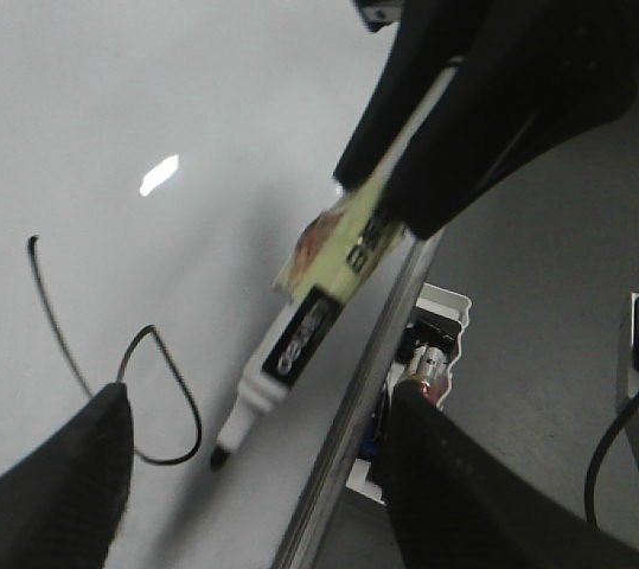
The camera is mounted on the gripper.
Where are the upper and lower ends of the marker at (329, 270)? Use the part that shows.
(447, 62) and (216, 470)

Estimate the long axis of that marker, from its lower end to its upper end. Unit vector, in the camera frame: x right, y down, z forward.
(0.48, -0.84, 0.27)

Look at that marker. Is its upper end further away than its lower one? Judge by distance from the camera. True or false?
true

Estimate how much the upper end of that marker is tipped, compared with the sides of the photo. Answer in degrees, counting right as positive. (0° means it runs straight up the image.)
30

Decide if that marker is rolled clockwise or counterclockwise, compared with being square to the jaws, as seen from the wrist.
clockwise

